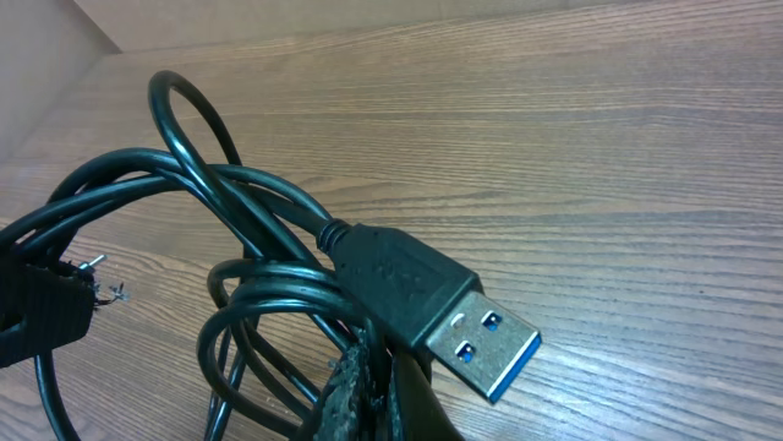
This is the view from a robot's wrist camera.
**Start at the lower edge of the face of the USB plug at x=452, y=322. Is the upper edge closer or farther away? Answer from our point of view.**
Farther away.

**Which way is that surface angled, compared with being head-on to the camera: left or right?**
Left.

